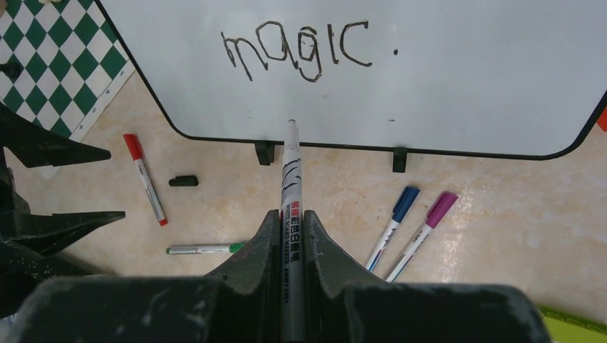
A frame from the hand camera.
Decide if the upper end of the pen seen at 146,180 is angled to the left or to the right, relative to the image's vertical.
left
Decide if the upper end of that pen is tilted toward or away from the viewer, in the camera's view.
away
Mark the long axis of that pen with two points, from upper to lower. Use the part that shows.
128,133 and 163,225
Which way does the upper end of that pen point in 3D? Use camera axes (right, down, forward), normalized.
[-0.40, -0.91, 0.11]
